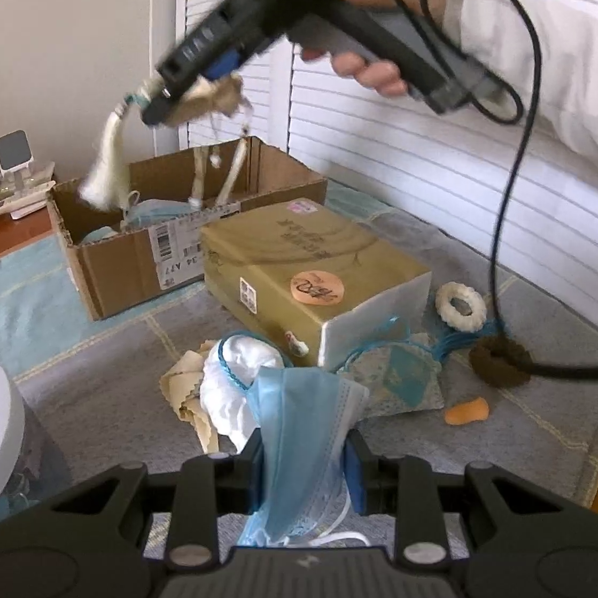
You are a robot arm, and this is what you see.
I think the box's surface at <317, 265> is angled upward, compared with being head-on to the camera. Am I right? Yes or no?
yes

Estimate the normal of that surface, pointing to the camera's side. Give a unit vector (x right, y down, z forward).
x=0.05, y=-0.77, z=-0.63

